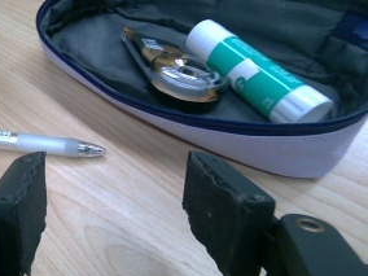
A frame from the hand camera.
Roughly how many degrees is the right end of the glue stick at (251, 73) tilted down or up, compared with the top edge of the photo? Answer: Down by 38°
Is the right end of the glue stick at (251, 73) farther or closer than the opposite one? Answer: Closer
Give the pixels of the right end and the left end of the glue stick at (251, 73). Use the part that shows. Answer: (315, 123) and (193, 28)
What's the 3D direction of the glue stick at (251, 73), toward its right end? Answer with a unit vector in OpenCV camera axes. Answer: x=0.55, y=0.69, z=-0.47
